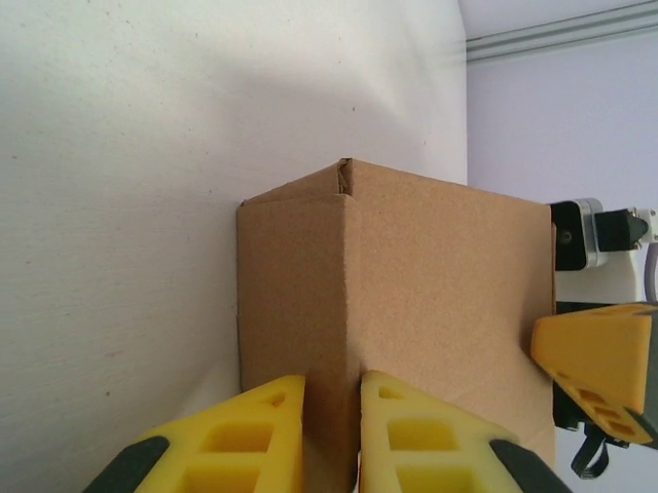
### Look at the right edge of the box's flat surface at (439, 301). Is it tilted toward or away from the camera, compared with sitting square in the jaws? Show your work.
Normal (right, down, forward): x=0.72, y=-0.01, z=-0.69
Line between the fingertips: x=1.00, y=0.00, z=-0.01
Result: away from the camera

